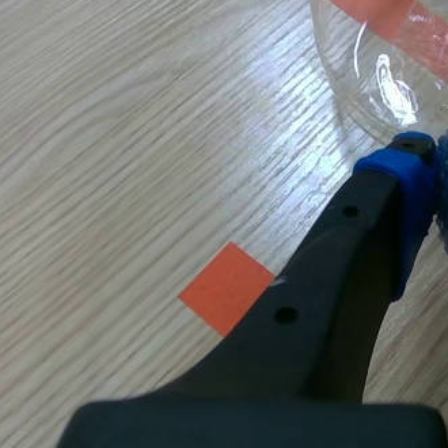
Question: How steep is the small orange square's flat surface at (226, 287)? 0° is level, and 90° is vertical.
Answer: 1°

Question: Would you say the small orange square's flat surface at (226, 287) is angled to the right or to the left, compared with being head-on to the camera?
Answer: To the left

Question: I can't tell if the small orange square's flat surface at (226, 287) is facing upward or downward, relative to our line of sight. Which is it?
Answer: Upward

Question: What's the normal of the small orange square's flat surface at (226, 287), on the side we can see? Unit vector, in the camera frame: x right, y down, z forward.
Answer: (-0.30, -0.35, -0.89)

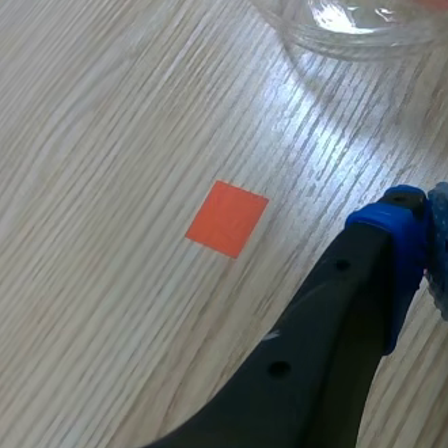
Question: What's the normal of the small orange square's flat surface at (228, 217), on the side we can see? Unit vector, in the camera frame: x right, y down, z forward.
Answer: (-0.46, -0.29, -0.84)

